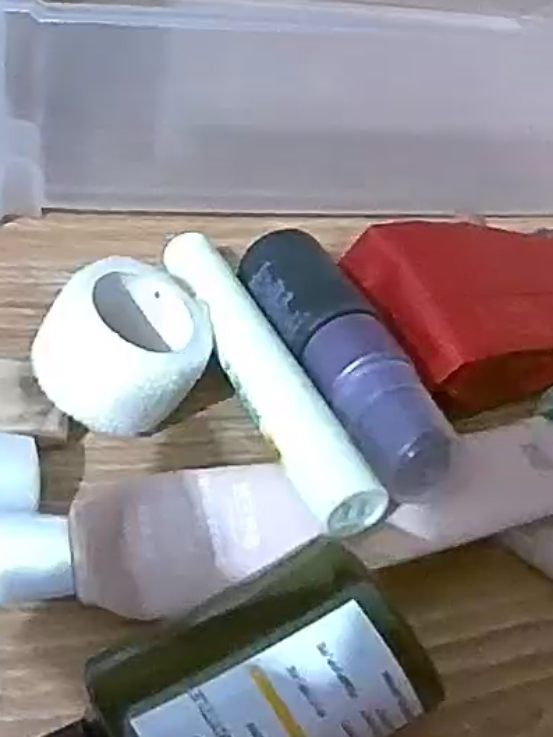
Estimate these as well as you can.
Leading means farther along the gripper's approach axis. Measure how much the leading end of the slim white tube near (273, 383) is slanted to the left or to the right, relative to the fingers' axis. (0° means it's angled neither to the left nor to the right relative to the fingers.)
18° left

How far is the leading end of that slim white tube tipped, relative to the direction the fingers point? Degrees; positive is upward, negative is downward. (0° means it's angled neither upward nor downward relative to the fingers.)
9

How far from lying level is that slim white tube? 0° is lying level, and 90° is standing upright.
14°

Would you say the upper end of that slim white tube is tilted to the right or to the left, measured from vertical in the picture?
Left

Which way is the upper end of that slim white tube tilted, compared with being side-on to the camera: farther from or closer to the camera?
Farther

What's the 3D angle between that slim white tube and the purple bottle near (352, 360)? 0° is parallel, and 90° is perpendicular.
3°

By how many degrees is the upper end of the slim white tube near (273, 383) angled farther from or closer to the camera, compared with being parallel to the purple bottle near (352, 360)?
3° farther

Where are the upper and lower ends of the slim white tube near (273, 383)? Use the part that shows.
(182, 232) and (365, 532)

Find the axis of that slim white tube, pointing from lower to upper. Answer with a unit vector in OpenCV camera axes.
[-0.38, -0.61, 0.69]

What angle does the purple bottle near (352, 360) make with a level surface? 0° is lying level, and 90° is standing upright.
11°

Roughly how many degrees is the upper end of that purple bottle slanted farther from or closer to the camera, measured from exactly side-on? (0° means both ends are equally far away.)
41° farther

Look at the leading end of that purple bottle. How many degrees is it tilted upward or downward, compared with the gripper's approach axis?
12° up

